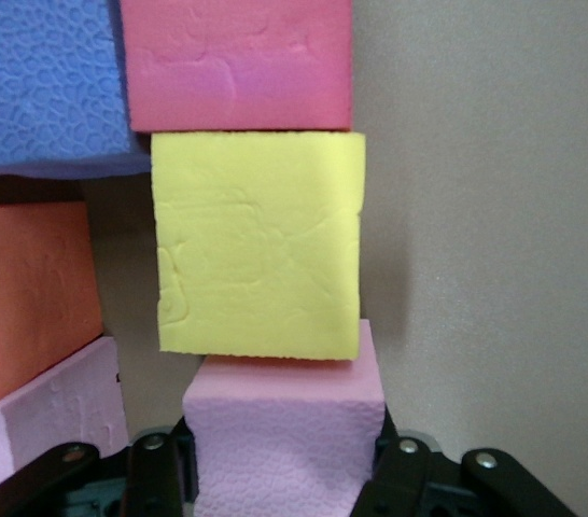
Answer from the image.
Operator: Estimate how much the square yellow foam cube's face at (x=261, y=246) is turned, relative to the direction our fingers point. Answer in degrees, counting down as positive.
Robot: 5
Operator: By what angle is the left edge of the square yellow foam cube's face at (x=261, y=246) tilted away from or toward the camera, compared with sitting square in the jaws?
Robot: Away from the camera by 4 deg
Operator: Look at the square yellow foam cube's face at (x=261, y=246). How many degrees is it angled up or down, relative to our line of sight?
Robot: Down by 8 deg
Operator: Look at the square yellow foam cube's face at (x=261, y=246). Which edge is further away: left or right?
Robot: The left edge
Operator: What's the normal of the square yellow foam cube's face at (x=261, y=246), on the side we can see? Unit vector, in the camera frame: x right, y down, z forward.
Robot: x=-0.14, y=0.16, z=-0.98
